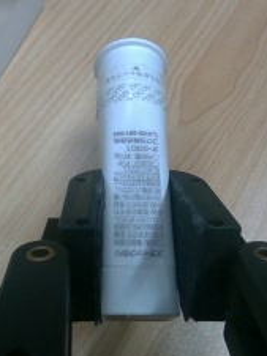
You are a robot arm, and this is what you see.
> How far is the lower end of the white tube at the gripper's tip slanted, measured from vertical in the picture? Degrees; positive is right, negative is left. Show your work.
Ends: lower column 139, row 319; upper column 126, row 38
Result: 3
